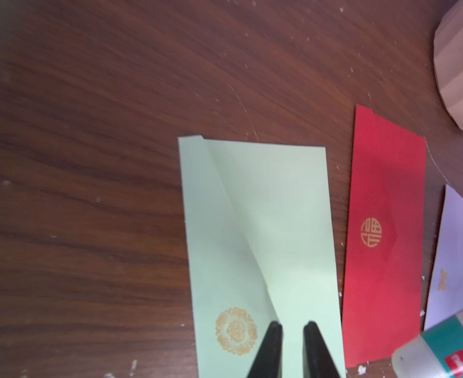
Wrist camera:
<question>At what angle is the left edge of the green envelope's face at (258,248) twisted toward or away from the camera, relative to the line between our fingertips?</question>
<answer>toward the camera by 28 degrees</answer>
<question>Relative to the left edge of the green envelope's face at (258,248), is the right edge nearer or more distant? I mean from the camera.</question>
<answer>more distant</answer>
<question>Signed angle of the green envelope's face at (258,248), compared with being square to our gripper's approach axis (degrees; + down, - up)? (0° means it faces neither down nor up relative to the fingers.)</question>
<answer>-29</answer>
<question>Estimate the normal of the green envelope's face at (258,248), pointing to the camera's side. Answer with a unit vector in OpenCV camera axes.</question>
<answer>(0.22, -0.10, -0.97)</answer>
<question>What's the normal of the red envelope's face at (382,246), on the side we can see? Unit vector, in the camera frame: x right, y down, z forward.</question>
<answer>(0.22, -0.09, -0.97)</answer>
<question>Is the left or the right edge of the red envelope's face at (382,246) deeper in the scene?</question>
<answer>the right edge</answer>
